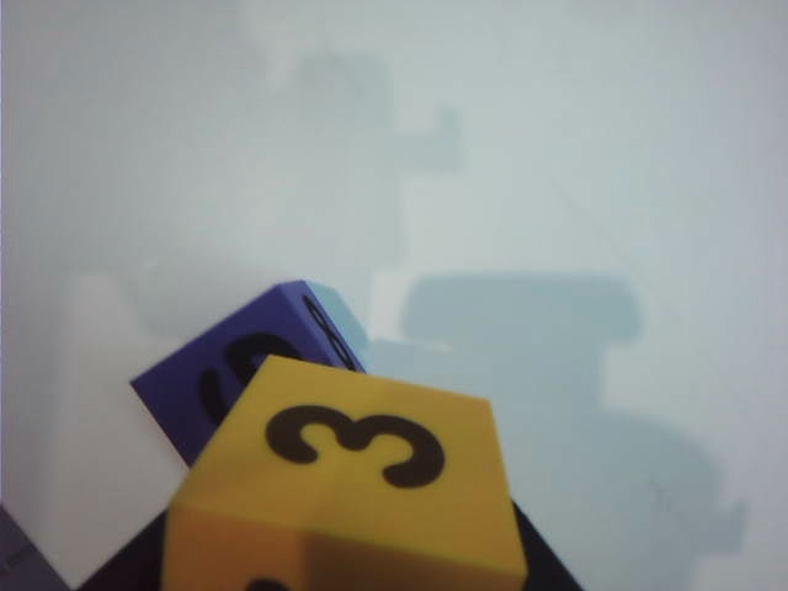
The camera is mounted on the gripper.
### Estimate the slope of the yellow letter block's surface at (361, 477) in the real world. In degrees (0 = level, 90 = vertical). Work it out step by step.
Normal (right, down, forward): x=0.14, y=-0.95, z=-0.28
Up: x=0.00, y=0.06, z=-1.00
Result: 77°

